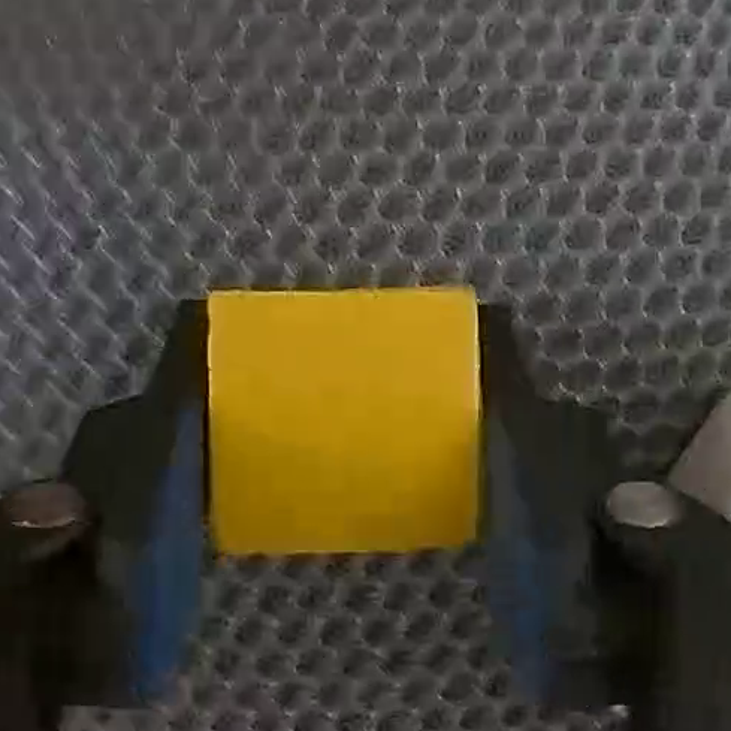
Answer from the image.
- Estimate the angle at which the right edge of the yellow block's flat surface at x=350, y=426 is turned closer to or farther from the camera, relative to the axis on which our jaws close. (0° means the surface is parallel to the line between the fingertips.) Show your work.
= Normal (right, down, forward): [0.01, 0.13, -0.99]
Line between the fingertips: [1.00, 0.00, 0.04]
Result: closer to the camera by 2°
